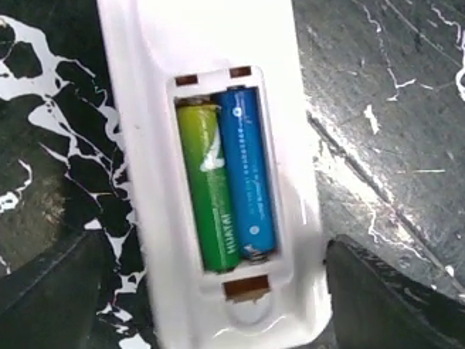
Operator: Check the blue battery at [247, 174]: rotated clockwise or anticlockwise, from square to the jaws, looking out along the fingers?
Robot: Anticlockwise.
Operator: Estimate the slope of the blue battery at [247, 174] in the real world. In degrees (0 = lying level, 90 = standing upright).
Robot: 1 degree.
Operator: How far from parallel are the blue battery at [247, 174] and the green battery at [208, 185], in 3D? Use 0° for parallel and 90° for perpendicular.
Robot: 2 degrees.
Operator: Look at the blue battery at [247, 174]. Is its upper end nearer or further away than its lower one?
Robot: Nearer.
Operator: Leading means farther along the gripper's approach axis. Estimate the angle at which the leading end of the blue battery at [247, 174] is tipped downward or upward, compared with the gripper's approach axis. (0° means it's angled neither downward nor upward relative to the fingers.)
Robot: 52 degrees up.
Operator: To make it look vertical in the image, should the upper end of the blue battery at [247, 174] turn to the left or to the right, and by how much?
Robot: Turn it 9 degrees right.
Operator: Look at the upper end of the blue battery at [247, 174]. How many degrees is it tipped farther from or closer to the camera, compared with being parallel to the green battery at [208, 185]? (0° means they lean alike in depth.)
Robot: 1 degree closer.
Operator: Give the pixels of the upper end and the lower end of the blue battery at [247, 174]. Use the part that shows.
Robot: [233, 88] and [261, 259]
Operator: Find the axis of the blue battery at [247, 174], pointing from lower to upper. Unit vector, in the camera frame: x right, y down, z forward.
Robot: x=-0.16, y=-0.96, z=-0.21
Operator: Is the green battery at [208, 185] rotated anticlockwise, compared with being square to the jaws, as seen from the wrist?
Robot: Yep.
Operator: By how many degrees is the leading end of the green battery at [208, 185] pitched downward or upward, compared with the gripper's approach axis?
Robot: 51 degrees up.
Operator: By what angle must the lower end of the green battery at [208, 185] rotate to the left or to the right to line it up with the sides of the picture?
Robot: Turn it 9 degrees left.
